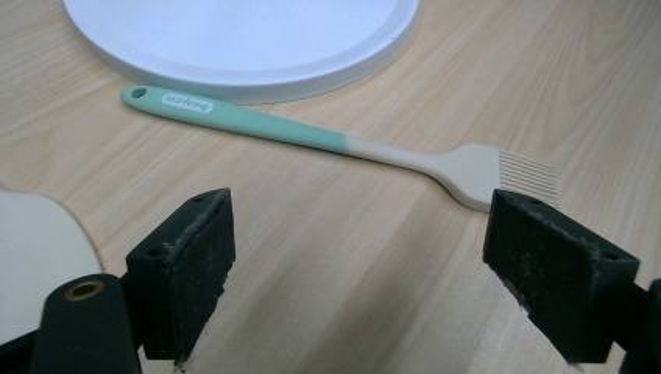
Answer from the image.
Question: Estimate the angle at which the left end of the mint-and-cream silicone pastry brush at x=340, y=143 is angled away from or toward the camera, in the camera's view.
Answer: Away by 4°

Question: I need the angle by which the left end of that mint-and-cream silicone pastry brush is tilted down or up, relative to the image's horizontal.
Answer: Up by 13°

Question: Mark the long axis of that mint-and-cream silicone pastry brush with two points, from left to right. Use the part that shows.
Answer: x=122, y=93 and x=559, y=194

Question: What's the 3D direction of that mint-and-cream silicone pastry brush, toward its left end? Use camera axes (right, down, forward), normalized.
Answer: x=-0.97, y=-0.23, z=0.05

